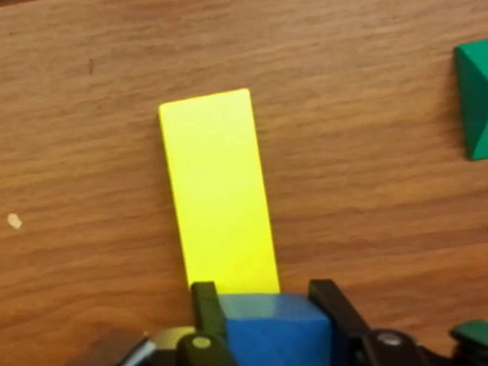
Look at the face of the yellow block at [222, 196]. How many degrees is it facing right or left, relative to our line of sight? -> 4° right
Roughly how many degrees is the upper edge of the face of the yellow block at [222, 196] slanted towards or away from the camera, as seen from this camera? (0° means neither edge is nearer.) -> 1° away from the camera
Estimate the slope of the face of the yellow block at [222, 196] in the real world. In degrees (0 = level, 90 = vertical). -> 1°
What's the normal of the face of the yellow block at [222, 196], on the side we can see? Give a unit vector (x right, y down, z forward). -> (0.10, -0.05, -0.99)
